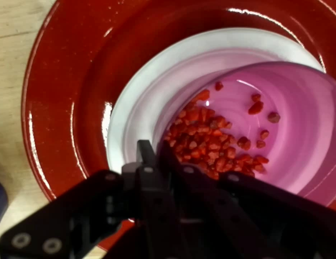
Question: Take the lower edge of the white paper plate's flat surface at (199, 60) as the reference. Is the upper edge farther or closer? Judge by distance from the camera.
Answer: closer

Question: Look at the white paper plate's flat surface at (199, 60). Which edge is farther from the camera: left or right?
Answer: right

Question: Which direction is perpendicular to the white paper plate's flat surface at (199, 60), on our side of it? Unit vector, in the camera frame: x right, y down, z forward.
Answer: [0.17, 0.48, -0.86]

